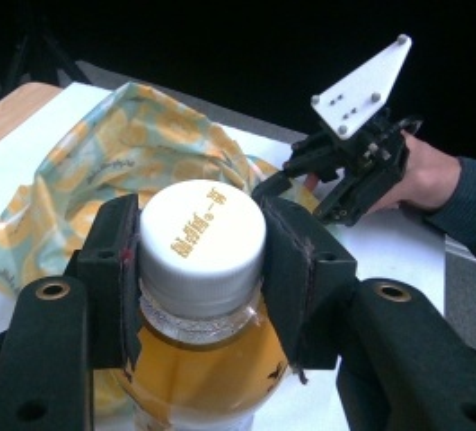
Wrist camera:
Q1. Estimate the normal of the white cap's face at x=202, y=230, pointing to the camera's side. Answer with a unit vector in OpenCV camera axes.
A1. x=0.13, y=-0.67, z=-0.73

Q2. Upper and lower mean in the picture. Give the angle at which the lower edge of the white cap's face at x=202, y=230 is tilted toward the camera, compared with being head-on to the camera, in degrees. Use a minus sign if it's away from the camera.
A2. 40

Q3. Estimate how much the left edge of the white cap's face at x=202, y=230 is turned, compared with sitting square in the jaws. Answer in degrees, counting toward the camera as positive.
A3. 0

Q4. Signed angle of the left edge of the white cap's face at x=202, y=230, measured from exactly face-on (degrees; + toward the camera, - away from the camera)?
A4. 5

